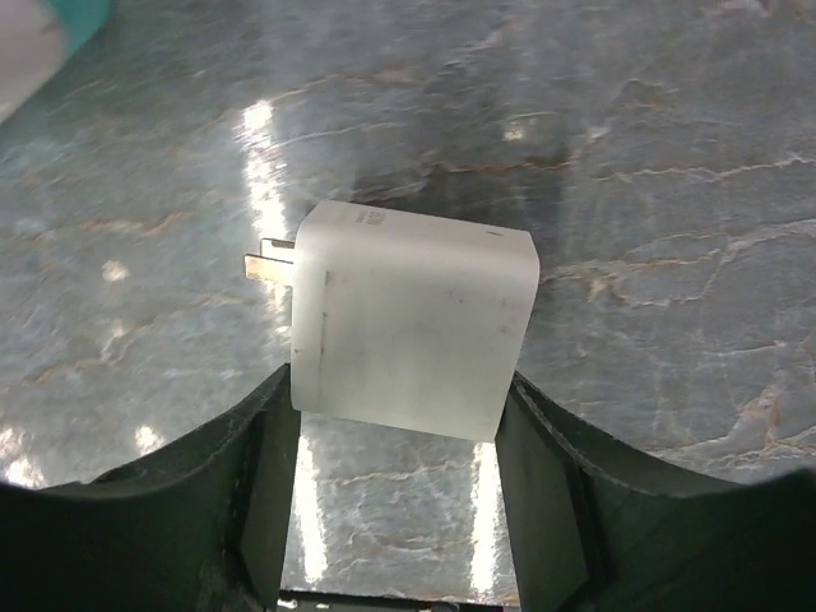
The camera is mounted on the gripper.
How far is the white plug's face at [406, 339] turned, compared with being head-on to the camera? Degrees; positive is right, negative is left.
-5
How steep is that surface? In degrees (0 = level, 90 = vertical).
2°
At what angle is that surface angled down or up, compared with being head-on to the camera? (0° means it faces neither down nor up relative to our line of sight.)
Down by 29°
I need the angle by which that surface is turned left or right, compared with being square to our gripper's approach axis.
Left by 5°
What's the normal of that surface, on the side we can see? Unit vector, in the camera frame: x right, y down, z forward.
x=-0.08, y=0.42, z=-0.90
